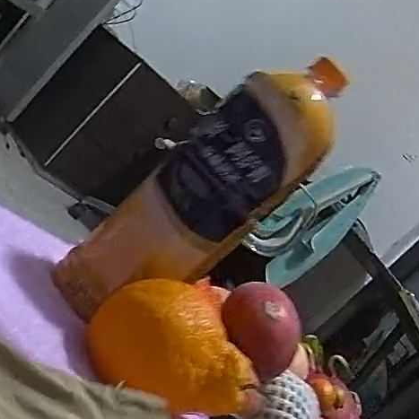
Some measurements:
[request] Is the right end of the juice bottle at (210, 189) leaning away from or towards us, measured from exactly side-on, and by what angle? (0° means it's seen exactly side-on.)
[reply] towards by 2°
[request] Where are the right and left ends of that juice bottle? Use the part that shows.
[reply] (346, 75) and (71, 307)
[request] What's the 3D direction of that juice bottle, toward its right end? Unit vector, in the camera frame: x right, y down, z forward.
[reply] (0.77, -0.64, -0.05)
